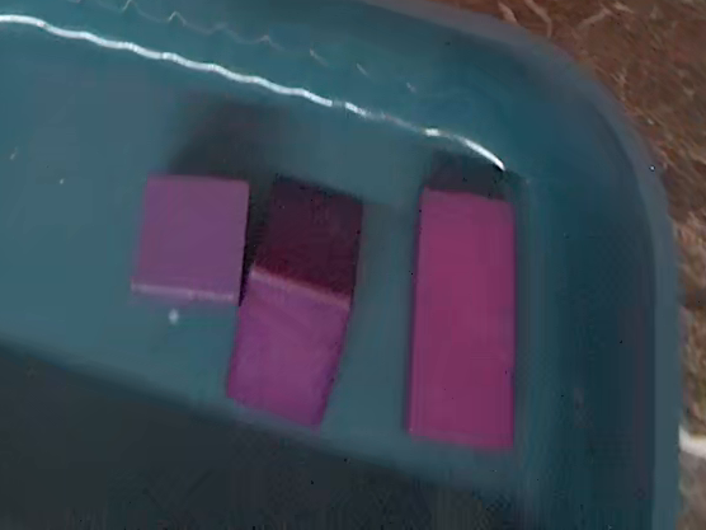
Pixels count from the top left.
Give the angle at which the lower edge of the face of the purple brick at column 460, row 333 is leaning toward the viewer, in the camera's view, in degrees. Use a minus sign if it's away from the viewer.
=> 3
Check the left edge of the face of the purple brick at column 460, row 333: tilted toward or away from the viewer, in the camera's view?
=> toward
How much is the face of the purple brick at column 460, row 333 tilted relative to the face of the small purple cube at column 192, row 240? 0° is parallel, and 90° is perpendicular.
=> 6 degrees
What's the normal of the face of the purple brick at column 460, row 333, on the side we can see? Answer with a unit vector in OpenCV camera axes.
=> (0.13, -0.10, -0.99)
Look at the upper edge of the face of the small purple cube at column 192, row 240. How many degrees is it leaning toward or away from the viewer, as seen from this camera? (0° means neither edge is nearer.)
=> away by 12 degrees
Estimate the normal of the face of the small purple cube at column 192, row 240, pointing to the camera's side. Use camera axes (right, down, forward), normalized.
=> (0.07, -0.19, -0.98)
